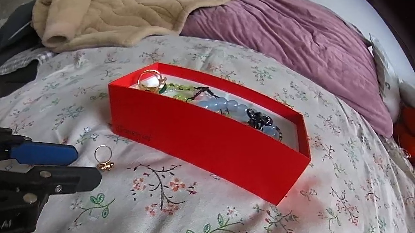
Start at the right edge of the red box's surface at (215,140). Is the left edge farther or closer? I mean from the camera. farther
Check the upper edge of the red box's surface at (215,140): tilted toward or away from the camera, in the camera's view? toward the camera
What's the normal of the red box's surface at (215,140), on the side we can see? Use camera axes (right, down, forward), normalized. [-0.32, 0.35, -0.88]
